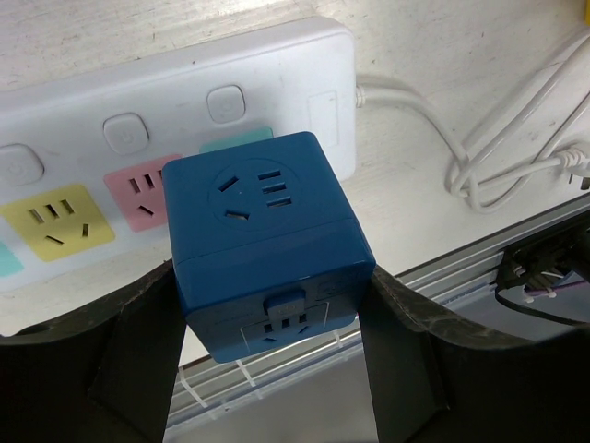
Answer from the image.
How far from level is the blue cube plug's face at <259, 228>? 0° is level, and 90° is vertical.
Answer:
73 deg
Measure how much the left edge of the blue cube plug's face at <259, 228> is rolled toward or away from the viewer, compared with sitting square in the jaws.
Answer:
0 deg
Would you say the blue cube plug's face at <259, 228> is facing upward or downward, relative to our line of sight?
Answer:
upward
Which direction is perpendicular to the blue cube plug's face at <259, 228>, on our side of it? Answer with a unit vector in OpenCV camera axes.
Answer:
[0.00, -0.52, -0.85]
